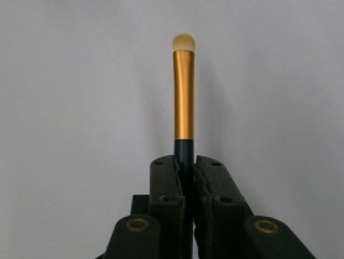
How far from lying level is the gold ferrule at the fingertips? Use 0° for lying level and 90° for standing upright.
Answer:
8 deg
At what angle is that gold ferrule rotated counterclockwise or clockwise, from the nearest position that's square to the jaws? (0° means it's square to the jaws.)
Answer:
1 deg counterclockwise
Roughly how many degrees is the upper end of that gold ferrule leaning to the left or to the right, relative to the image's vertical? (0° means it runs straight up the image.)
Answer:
1 deg to the left
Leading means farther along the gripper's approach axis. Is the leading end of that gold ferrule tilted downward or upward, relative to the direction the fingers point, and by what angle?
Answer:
65 deg upward
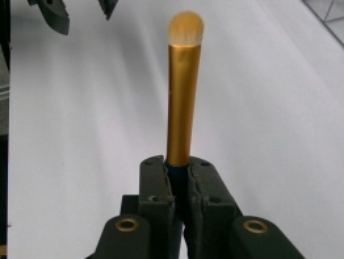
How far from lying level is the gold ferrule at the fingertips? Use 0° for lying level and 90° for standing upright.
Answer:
66 deg
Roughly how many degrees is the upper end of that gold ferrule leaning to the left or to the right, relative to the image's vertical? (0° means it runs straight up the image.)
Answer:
4 deg to the right
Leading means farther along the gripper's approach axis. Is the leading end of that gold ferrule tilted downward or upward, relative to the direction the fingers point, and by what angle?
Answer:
69 deg downward
